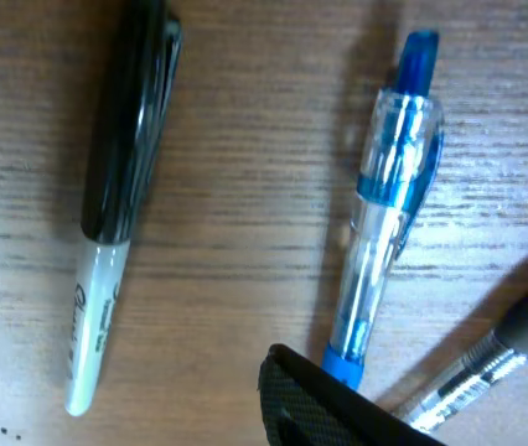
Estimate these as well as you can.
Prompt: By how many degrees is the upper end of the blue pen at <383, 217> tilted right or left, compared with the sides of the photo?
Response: 15 degrees right

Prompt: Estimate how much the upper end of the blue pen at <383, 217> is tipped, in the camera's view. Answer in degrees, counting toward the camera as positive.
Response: 39

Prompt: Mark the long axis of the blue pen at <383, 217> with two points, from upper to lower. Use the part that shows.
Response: <433, 31> and <337, 382>

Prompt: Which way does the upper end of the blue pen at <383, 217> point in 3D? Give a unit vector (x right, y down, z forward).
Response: (0.05, -0.81, -0.59)

